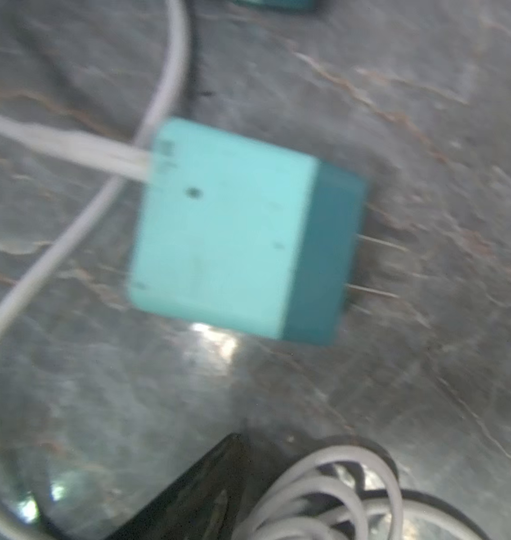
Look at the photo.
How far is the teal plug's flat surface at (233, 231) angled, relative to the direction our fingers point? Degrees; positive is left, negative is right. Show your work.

Normal (right, down, forward): [-0.29, 0.07, -0.95]
Fingers: [0.35, -0.44, 0.83]
Result: -7

